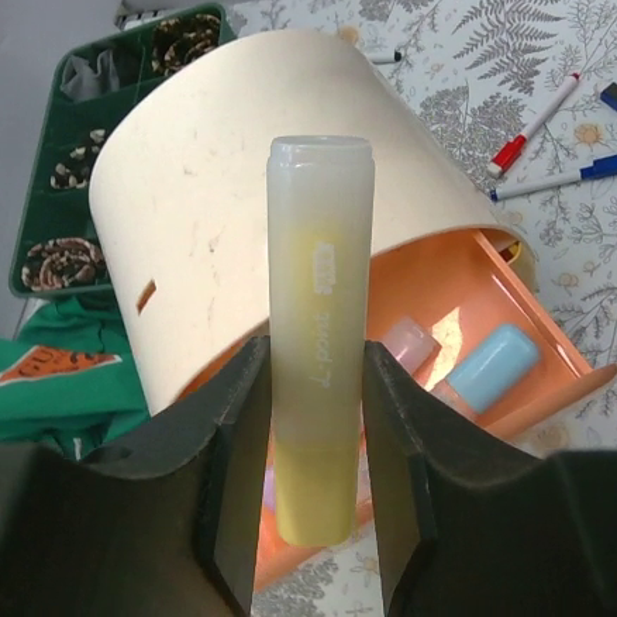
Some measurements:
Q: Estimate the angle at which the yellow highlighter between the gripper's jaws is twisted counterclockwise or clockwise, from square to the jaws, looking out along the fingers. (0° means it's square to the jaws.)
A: 0 deg
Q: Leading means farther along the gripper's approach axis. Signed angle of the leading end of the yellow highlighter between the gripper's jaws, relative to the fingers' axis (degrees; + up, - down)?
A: 60
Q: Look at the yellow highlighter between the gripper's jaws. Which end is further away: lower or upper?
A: the lower end
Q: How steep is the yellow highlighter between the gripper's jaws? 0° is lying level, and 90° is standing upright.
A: 35 deg
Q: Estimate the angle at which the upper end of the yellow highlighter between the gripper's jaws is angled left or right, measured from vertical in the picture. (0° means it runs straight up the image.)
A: 0 deg
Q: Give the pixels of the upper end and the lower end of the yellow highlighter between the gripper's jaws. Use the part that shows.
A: (319,136) and (317,545)
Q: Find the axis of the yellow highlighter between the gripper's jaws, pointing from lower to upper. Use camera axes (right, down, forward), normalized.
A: [0.00, -0.92, -0.39]
